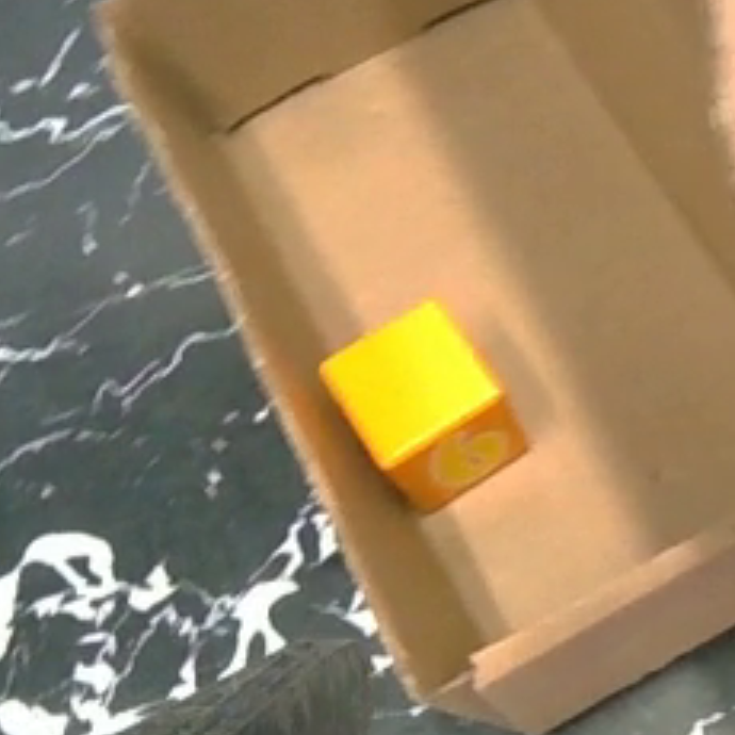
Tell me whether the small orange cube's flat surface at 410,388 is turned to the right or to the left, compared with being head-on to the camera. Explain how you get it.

Normal (right, down, forward): [-0.27, -0.33, -0.90]
Result: To the left

